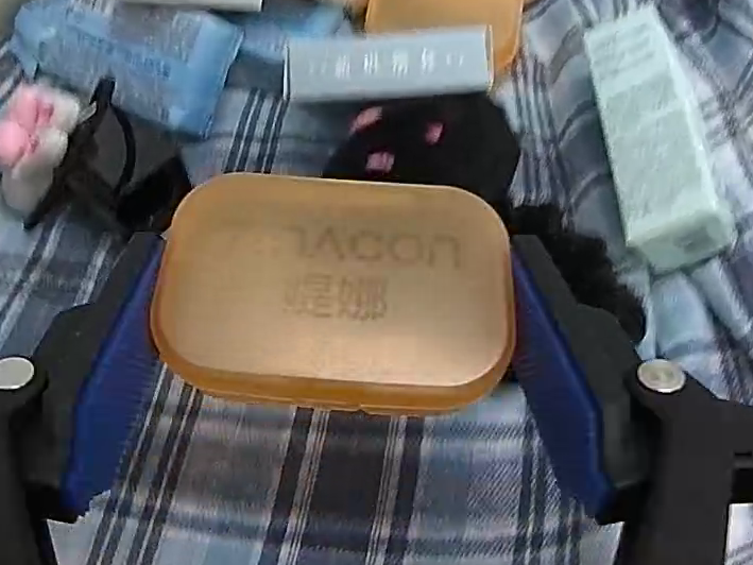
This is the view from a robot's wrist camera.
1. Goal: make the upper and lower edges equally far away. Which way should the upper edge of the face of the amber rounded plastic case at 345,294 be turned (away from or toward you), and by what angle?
turn it toward me by 18 deg
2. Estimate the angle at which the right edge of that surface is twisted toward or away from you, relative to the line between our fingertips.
toward by 1 deg
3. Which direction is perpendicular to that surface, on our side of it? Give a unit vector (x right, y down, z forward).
[0.06, -0.33, -0.94]
